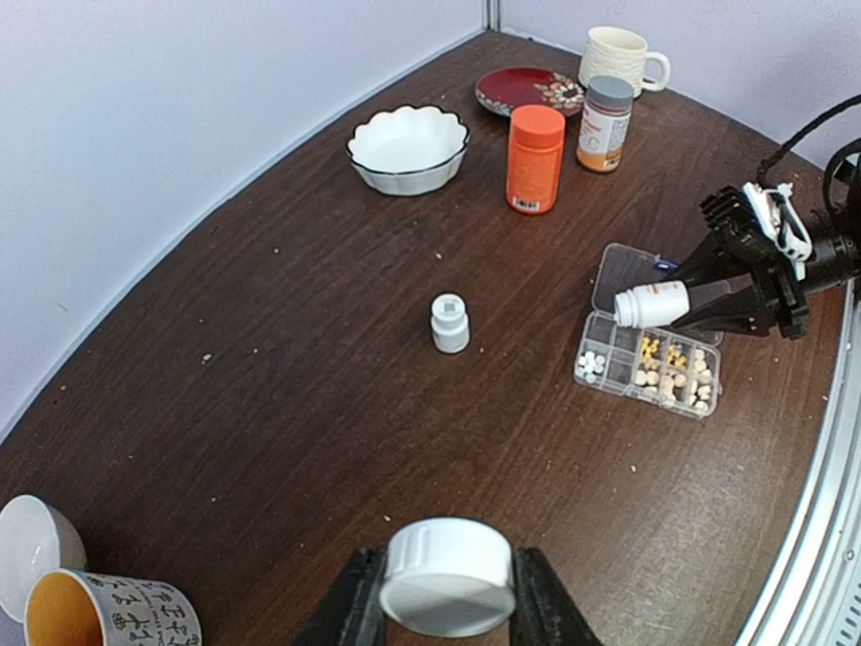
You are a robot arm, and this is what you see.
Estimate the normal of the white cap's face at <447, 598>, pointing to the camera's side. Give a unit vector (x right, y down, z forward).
[-0.10, 0.39, -0.92]
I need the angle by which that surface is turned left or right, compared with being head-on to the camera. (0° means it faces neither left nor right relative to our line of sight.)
left by 7 degrees
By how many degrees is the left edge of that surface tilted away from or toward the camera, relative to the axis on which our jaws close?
away from the camera by 4 degrees
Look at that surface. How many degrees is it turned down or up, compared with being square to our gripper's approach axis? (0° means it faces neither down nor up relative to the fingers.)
down by 1 degree
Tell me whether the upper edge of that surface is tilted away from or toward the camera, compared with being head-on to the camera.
toward the camera
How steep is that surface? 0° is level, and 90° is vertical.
55 degrees
